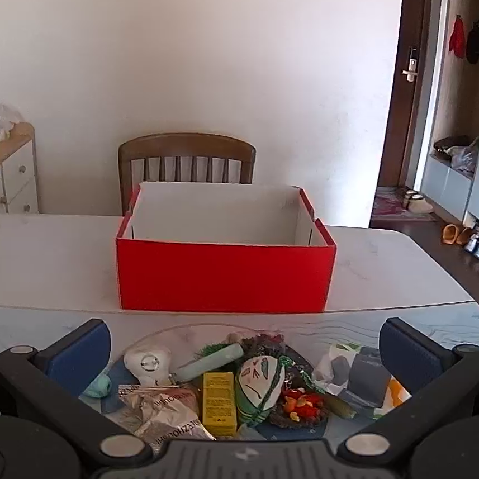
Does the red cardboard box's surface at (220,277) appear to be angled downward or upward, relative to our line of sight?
Downward
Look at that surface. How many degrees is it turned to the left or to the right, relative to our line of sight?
To the right by 2 degrees
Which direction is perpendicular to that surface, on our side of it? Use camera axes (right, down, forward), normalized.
(0.07, 0.51, -0.86)
